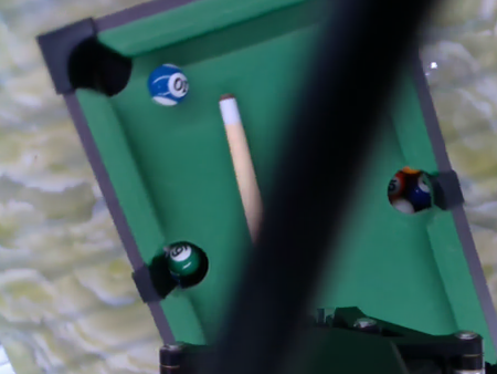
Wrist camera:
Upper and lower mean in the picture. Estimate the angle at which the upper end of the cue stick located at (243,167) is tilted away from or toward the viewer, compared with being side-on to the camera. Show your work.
Ends: upper (226,94); lower (259,239)
Axis, lower to upper (right, down, forward): x=-0.22, y=-0.97, z=-0.08
Result: 2° toward.

